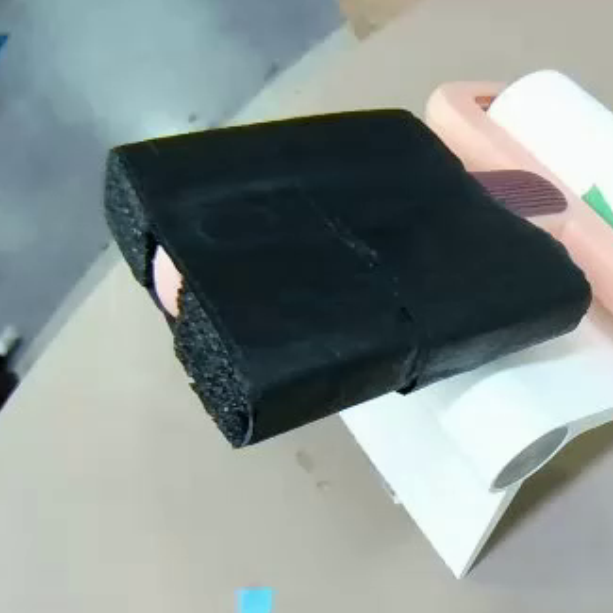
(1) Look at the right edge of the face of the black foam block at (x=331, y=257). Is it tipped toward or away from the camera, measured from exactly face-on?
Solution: Away
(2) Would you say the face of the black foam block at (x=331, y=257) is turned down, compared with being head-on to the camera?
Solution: Nope
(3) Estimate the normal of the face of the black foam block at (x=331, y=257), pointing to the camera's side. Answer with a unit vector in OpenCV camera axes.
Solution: [0.15, -0.70, -0.70]
